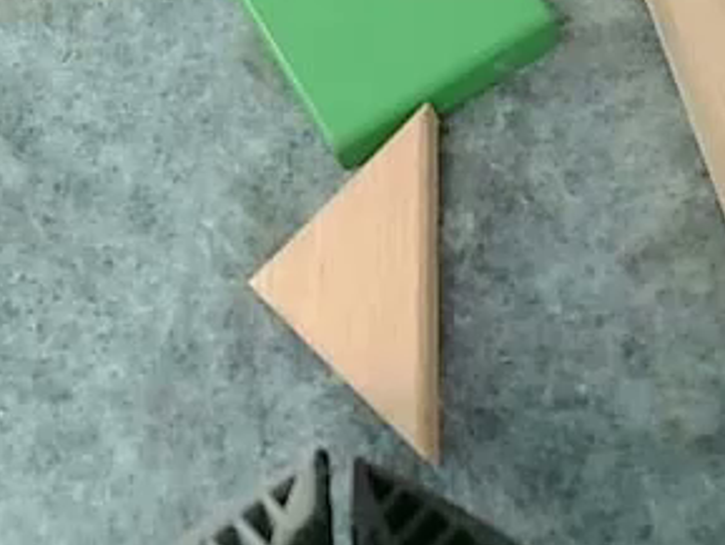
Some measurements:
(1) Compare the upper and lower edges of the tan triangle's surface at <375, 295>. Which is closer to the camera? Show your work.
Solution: Normal (right, down, forward): (-0.18, -0.27, -0.95)
Result: lower
